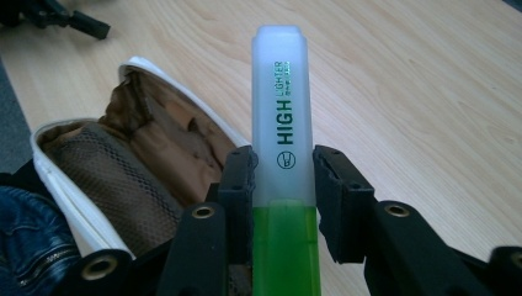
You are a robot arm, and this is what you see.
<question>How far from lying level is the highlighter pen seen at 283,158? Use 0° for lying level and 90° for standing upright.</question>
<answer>7°</answer>
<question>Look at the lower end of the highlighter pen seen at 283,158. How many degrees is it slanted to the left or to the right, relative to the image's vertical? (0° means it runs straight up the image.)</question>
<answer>to the right by 1°</answer>
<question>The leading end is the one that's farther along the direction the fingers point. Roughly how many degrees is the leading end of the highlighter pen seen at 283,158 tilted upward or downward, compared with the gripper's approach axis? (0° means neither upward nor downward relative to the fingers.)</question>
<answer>upward by 56°</answer>
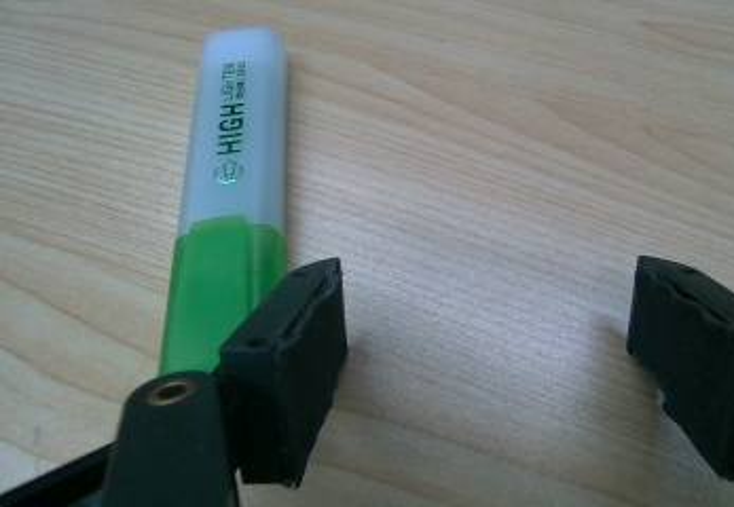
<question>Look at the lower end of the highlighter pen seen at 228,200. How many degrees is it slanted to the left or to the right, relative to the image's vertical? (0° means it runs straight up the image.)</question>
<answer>to the left by 7°</answer>
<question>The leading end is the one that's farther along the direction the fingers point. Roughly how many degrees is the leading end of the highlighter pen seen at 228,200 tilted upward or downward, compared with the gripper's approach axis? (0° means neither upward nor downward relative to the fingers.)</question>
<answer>upward by 41°</answer>
